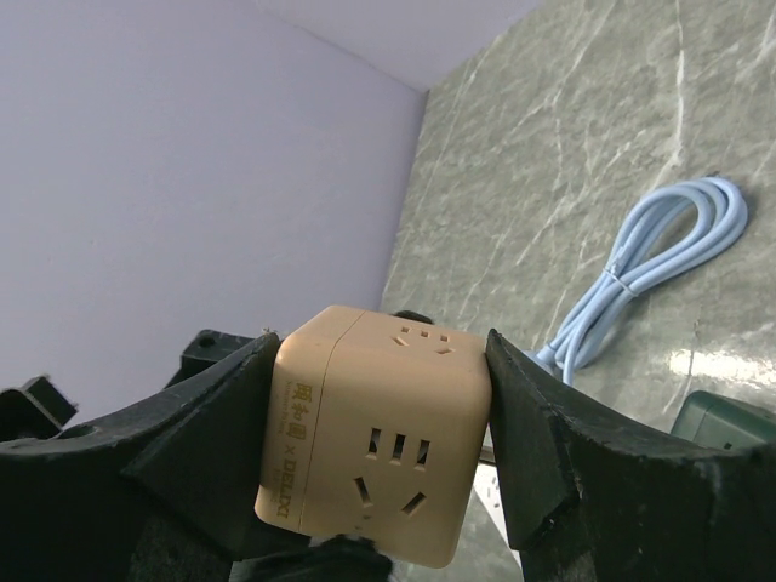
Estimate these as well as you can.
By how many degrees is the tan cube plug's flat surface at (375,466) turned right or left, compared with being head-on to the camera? 10 deg left.
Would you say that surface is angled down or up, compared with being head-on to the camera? Down.
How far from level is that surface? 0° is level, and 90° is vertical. 61 deg.
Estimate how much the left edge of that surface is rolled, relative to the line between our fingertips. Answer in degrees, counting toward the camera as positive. -6
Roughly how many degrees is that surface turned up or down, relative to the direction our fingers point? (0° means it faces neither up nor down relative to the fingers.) 41 deg up.
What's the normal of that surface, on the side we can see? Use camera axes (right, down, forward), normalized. (-0.13, 0.16, -0.98)
